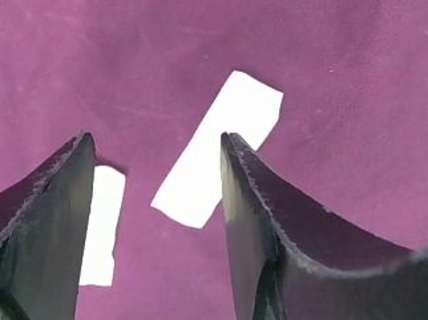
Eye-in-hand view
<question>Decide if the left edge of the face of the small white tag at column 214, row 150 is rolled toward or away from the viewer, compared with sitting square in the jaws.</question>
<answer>away</answer>
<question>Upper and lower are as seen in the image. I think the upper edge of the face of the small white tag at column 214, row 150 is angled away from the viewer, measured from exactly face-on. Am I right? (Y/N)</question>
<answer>N</answer>
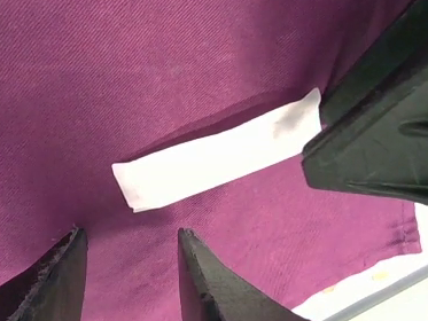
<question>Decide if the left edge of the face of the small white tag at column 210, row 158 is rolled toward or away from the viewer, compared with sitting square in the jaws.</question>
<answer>toward</answer>
